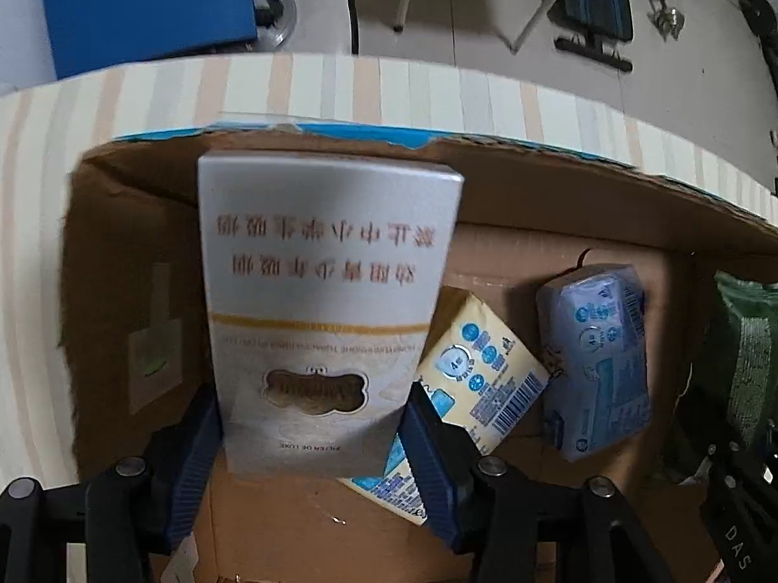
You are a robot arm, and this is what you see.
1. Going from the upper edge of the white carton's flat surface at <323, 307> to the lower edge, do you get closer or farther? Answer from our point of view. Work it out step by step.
Normal (right, down, forward): (0.13, 0.50, -0.86)
Result: farther
